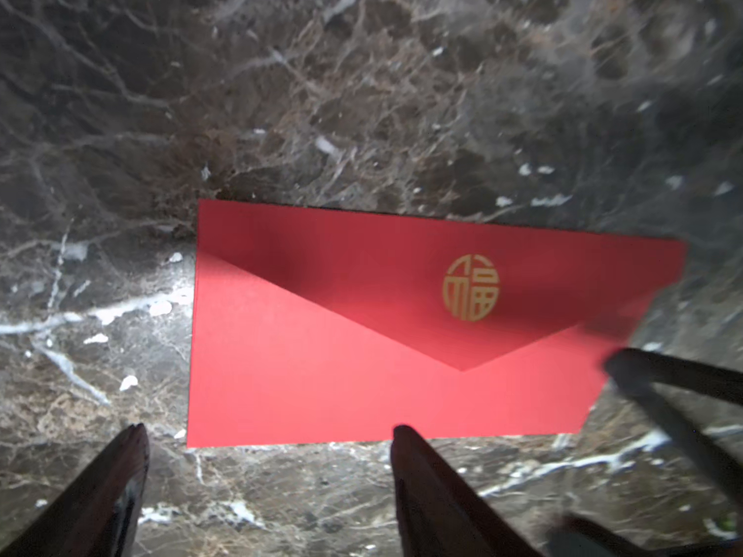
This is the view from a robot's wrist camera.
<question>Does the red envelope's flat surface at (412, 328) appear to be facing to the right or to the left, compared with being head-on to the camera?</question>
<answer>Right</answer>
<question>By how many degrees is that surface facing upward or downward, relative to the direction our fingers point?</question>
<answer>5° up</answer>
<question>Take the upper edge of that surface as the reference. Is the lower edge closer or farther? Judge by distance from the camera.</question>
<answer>Farther</answer>
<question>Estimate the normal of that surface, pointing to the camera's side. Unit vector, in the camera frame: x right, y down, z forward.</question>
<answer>x=0.41, y=0.43, z=-0.81</answer>
